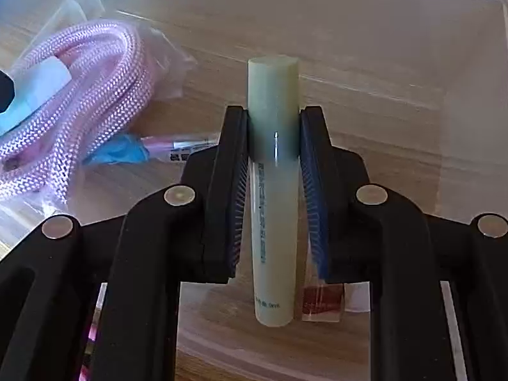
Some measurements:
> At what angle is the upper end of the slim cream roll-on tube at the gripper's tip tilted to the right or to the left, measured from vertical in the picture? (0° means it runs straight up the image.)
1 deg right
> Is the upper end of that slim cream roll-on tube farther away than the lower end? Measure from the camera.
nope
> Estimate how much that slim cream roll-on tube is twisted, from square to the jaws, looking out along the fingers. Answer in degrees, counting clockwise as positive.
0
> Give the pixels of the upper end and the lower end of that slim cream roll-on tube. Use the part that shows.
(277, 56) and (273, 326)
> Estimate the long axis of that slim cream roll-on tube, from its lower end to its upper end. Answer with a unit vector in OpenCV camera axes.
(0.00, -0.91, -0.42)
